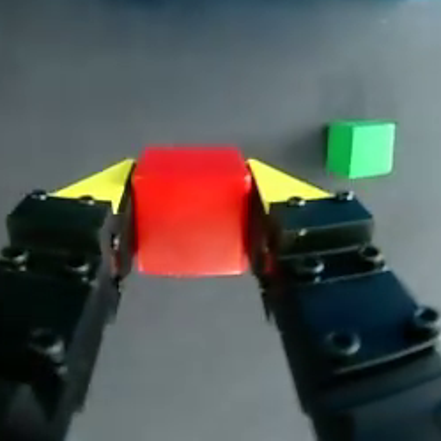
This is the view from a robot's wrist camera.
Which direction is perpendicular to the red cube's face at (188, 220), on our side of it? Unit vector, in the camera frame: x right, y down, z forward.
(0.04, 0.44, -0.90)
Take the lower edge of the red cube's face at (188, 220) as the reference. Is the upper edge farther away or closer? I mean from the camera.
Closer.
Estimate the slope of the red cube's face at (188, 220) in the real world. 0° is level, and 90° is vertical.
9 deg.
